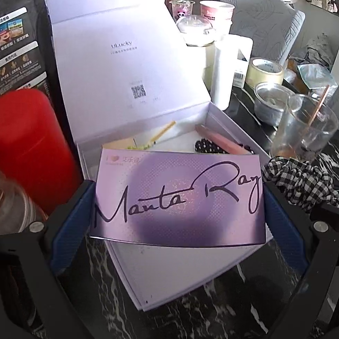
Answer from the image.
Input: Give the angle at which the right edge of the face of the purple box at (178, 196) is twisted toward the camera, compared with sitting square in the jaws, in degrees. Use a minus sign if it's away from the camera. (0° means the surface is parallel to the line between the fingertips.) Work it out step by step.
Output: Normal (right, down, forward): (-0.03, -0.29, -0.96)
Line between the fingertips: (1.00, 0.01, -0.02)
Result: 1
